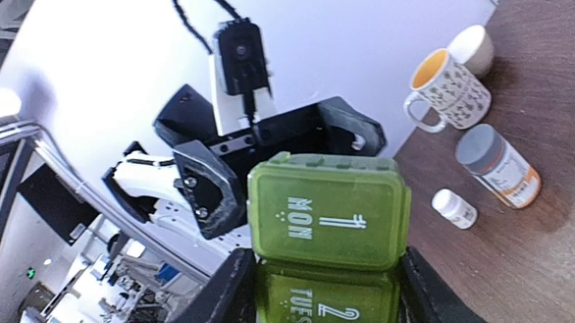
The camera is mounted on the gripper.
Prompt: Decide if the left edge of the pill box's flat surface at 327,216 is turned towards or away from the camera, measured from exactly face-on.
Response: Away from the camera

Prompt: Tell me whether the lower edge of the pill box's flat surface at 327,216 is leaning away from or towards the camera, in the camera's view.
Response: Away from the camera

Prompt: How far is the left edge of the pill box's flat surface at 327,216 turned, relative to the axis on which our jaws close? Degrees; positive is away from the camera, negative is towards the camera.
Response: 11

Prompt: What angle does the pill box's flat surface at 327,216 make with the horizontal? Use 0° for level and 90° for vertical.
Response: 71°

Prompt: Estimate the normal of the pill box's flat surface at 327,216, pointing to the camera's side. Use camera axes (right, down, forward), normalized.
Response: [-0.30, 0.19, -0.94]

